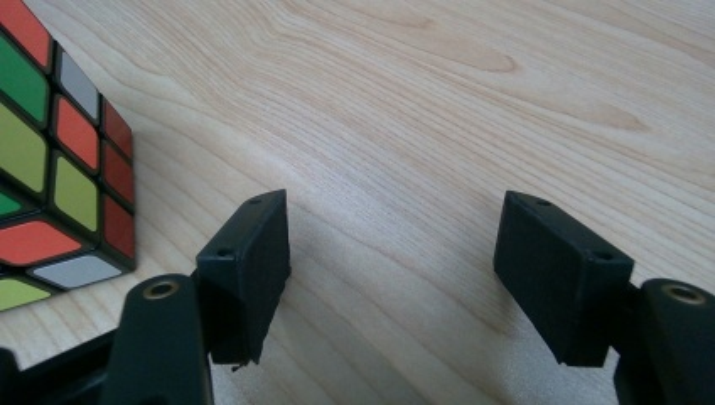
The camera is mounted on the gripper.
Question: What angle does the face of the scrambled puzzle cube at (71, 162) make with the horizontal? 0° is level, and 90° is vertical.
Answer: 90°

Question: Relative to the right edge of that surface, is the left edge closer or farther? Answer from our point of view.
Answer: closer

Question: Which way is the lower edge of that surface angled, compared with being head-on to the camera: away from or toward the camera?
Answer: toward the camera

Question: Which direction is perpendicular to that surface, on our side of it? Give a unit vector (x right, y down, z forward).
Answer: [0.95, -0.26, 0.16]

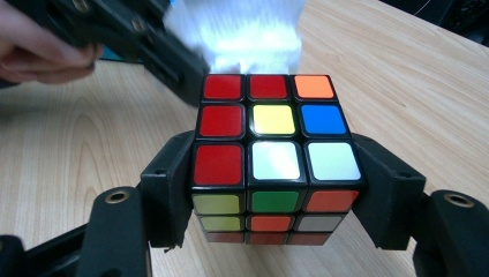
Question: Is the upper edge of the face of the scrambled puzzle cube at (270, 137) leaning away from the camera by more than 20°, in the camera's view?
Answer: yes

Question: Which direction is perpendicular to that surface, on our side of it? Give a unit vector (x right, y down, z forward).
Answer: [0.00, -0.63, -0.78]

